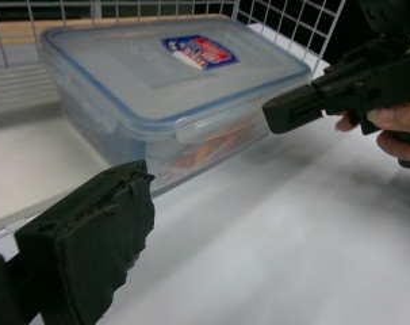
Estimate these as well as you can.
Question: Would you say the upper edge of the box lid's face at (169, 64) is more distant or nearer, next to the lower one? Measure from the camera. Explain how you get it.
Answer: Normal (right, down, forward): [0.11, -0.67, -0.73]
Result: More distant.

